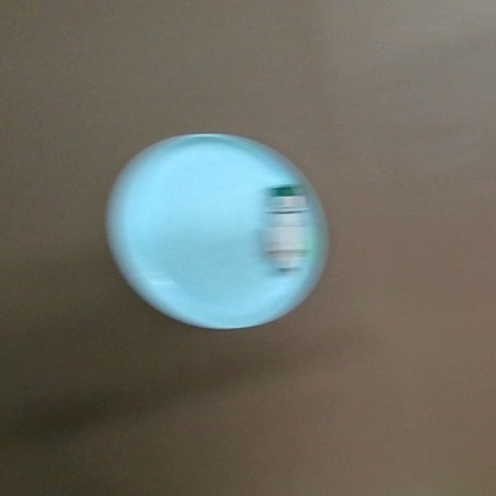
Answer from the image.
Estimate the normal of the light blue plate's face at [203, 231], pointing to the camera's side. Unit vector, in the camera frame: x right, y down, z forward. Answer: [-0.14, 0.24, -0.96]
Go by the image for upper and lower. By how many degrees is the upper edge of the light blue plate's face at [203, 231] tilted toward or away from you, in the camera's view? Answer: toward me by 13°
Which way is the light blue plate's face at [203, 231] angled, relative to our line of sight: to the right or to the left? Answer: to the left
